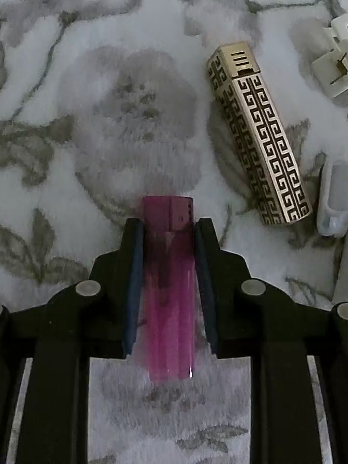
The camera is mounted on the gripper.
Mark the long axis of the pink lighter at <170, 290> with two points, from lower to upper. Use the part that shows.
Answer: <171, 383> and <169, 195>
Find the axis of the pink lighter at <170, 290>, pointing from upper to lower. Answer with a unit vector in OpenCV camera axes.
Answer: [0.01, 1.00, 0.07]
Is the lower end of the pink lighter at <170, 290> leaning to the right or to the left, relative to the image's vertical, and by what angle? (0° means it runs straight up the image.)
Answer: 0°
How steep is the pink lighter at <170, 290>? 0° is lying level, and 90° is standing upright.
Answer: 0°
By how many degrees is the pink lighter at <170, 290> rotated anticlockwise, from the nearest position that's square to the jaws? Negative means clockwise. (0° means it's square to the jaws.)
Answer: 1
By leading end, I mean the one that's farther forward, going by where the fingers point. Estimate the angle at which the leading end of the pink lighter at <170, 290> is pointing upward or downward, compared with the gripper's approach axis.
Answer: up by 63°
